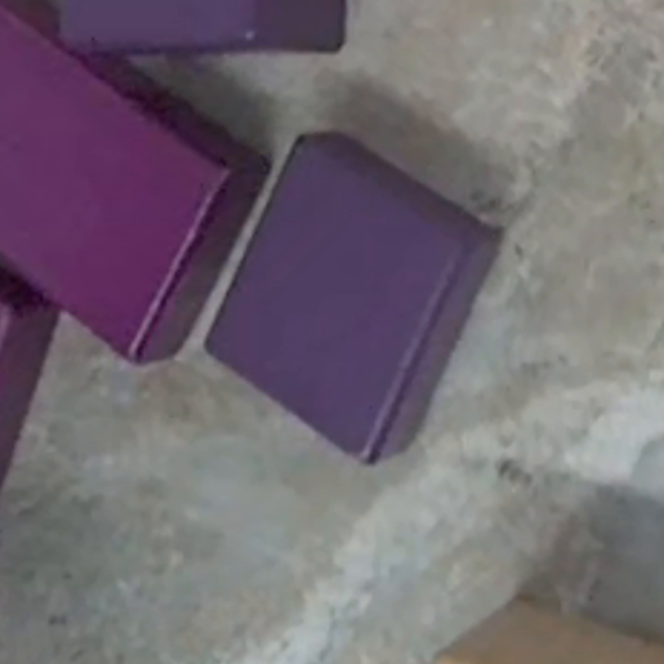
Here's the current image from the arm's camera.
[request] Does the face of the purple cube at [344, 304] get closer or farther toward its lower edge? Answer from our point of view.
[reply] farther
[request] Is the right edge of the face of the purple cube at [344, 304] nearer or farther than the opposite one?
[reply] nearer
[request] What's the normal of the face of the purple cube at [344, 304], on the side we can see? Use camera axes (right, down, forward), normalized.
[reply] [-0.39, 0.17, -0.90]
